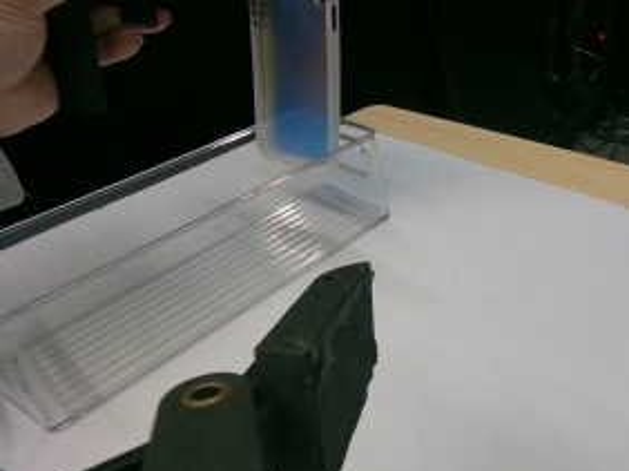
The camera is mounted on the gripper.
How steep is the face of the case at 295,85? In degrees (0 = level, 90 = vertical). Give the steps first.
Normal (right, down, forward): x=-0.69, y=0.31, z=-0.66
Up: x=-0.27, y=-0.80, z=-0.53
Result: 74 deg

